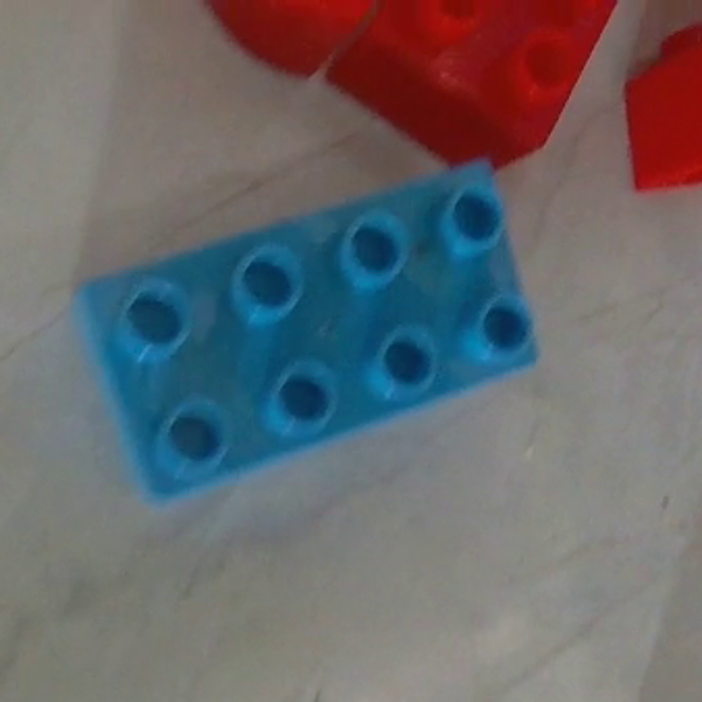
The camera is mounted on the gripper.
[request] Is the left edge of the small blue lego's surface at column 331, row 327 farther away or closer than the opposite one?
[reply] closer
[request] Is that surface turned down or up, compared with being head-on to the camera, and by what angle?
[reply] up by 6°
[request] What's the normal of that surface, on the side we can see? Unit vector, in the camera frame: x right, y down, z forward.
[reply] [0.39, -0.07, -0.92]
